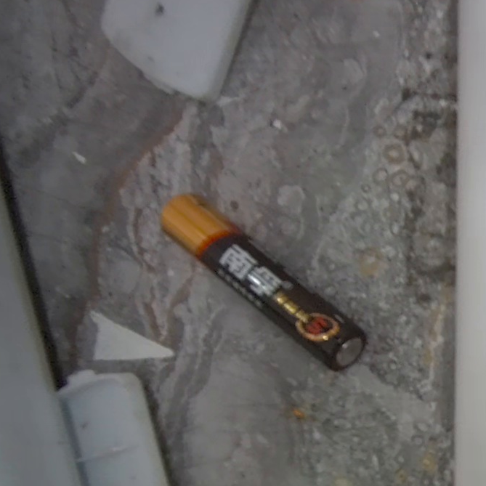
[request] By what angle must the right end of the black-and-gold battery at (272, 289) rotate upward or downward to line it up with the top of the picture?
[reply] turn it upward by 39 deg
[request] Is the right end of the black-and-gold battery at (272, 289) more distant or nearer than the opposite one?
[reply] nearer
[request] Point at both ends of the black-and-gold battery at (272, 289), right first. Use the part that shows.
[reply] (356, 359) and (167, 204)
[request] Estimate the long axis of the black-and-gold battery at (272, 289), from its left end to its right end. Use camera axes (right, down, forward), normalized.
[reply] (0.60, 0.51, -0.61)
